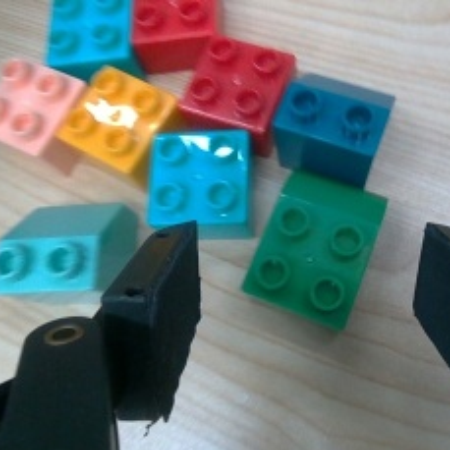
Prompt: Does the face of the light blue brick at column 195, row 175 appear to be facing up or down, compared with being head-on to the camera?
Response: up

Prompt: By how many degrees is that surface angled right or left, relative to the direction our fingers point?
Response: left by 7 degrees

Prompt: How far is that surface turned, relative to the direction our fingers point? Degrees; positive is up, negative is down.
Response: 31

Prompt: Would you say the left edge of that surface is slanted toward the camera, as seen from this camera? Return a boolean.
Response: false

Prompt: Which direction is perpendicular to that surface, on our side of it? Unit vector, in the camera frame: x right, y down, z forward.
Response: [-0.19, -0.24, -0.95]

